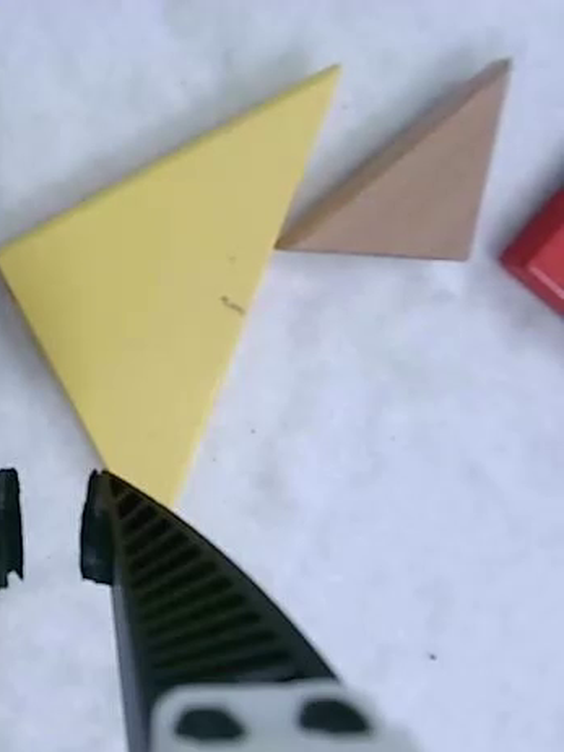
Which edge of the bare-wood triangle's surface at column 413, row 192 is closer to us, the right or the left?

the left edge

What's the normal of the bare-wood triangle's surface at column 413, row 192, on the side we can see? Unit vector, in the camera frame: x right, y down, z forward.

x=0.29, y=0.27, z=-0.92

